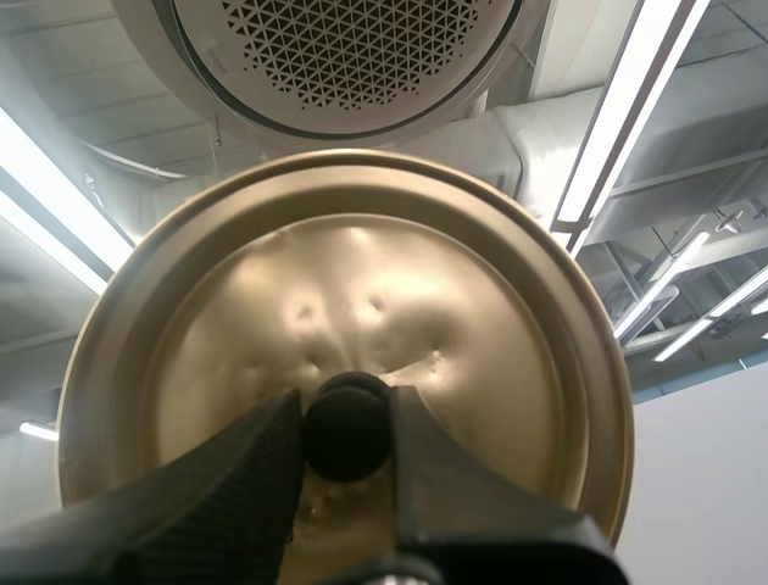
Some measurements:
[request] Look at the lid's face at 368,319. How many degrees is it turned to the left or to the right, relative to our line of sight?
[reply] 2 degrees left.
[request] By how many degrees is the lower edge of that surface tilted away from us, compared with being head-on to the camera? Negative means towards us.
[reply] -2
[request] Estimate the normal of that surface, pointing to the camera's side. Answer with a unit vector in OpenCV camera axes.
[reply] (-0.01, -0.10, -1.00)
